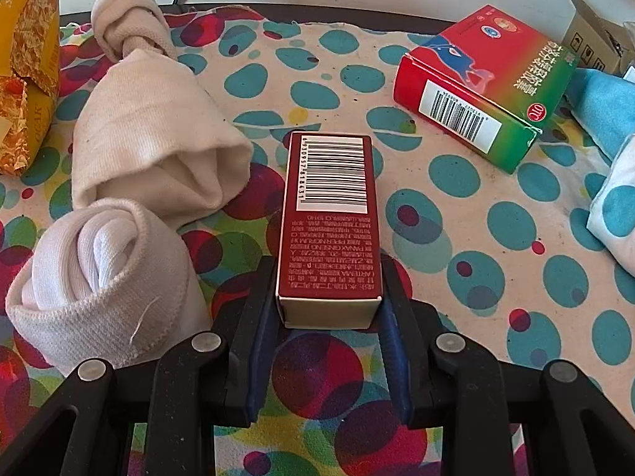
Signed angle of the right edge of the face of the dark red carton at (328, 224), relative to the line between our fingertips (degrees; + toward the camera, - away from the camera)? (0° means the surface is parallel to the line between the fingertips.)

-1

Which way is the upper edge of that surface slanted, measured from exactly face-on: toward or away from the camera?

Away.

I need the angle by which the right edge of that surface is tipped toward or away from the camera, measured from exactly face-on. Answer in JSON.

{"direction": "away", "degrees": 2}

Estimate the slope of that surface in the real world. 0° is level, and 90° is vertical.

3°.

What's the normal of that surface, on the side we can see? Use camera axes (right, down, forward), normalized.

[0.00, -0.48, -0.88]

